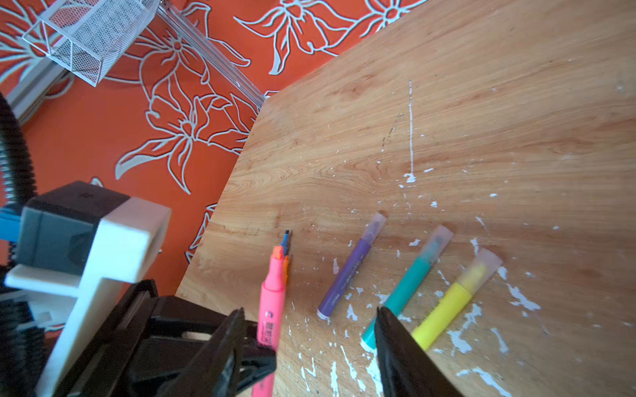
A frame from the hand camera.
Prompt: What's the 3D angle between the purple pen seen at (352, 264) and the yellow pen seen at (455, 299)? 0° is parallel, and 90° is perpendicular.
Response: 9 degrees

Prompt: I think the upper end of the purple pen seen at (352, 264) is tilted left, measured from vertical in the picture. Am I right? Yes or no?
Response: No

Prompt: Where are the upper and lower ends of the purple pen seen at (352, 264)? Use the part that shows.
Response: (382, 215) and (320, 317)

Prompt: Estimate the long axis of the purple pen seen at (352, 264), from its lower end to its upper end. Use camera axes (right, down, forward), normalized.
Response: [0.55, -0.83, 0.06]

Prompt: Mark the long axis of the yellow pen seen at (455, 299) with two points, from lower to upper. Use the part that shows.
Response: (418, 343) and (494, 253)

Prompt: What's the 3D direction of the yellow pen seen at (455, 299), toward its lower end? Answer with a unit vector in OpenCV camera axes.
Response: [-0.65, 0.76, 0.04]

